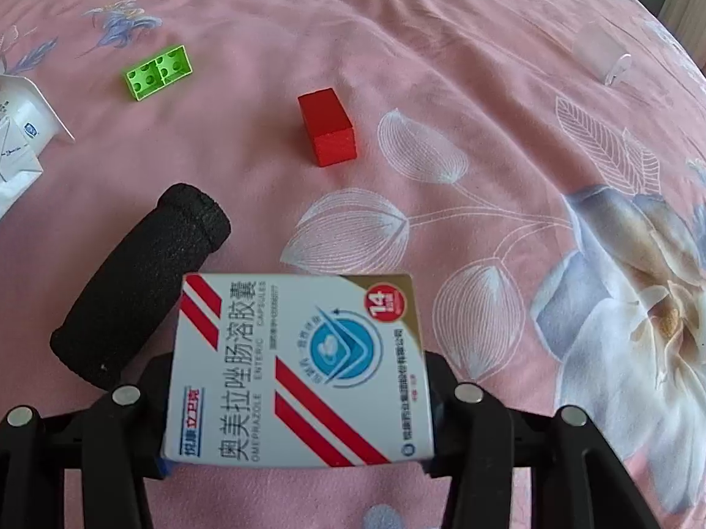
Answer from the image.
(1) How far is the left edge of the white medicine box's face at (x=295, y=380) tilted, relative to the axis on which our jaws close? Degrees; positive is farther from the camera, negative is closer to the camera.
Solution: 0
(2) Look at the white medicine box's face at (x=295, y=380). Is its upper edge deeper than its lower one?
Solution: yes
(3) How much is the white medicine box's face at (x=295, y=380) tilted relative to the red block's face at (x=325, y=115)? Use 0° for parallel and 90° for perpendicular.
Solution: 14 degrees
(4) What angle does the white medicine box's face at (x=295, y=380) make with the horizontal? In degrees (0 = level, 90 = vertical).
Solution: 3 degrees
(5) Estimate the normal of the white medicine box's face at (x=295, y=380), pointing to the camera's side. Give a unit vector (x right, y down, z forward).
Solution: [0.13, -0.50, -0.86]
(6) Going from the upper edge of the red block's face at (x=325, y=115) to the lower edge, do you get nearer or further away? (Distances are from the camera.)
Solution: nearer
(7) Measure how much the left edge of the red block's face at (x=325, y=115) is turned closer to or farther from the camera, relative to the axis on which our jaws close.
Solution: farther by 14 degrees
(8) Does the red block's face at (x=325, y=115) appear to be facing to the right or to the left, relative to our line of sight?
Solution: left
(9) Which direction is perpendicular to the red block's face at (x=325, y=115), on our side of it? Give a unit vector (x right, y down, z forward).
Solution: [-0.11, -0.48, -0.87]
